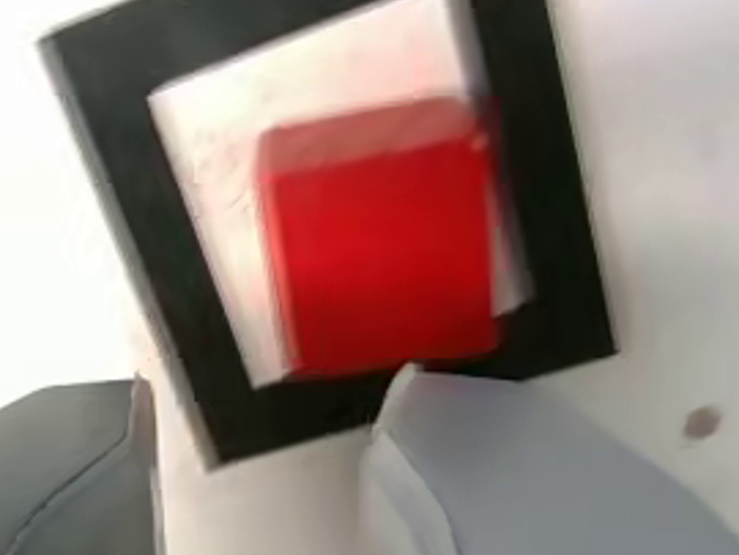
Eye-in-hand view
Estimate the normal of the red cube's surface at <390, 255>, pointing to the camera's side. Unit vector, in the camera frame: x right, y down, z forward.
(0.00, 0.31, -0.95)
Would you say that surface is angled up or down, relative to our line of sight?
Down.
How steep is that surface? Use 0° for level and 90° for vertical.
4 deg.
